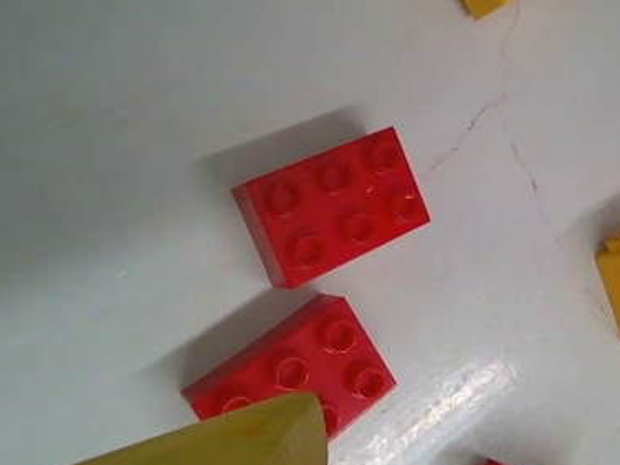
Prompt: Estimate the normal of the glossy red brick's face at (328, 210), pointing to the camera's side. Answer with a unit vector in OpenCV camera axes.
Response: [0.25, -0.06, -0.97]

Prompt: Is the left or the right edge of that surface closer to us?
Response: the left edge

